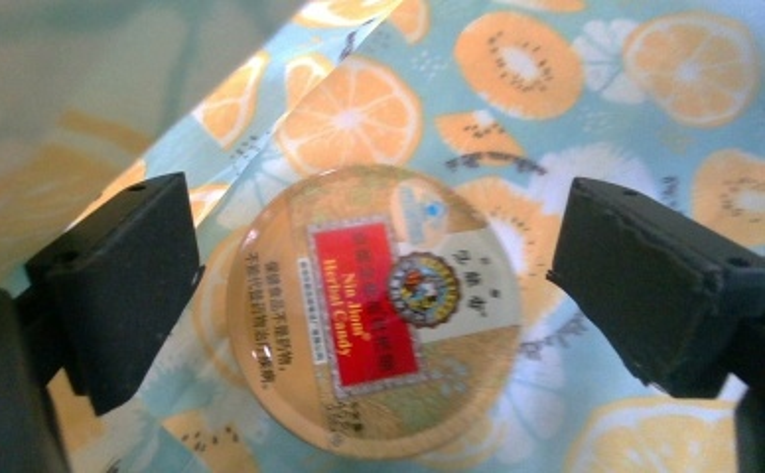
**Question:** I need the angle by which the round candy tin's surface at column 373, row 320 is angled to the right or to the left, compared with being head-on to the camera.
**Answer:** to the right by 9°

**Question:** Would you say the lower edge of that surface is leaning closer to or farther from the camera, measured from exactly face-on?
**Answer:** closer to the camera

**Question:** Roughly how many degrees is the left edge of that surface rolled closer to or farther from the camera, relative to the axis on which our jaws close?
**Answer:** closer to the camera by 6°

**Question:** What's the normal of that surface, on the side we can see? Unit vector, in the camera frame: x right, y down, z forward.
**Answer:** x=0.17, y=-0.33, z=-0.93

